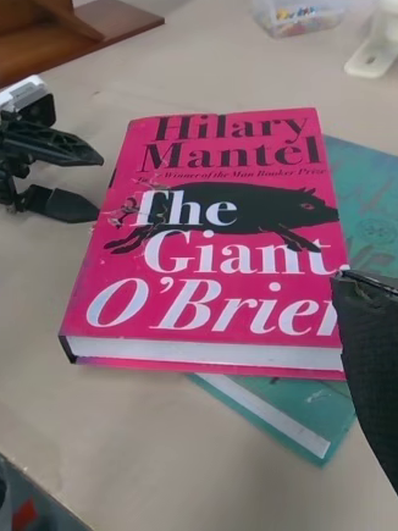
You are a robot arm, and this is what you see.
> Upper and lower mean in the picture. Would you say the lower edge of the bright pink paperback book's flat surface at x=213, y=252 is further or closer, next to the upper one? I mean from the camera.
Closer.
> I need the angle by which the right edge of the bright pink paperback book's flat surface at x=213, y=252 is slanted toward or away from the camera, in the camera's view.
Toward by 4°.
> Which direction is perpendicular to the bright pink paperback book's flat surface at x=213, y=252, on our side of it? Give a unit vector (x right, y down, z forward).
(-0.07, -0.68, -0.73)
